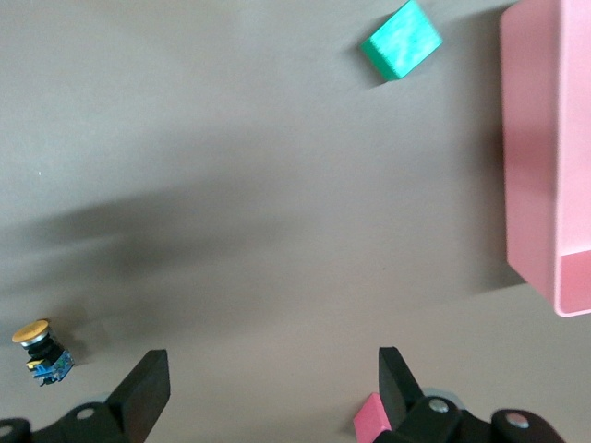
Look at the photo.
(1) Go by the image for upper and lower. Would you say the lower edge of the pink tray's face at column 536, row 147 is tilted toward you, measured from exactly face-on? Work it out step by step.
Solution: Normal (right, down, forward): (-0.98, 0.19, 0.11)
Result: no
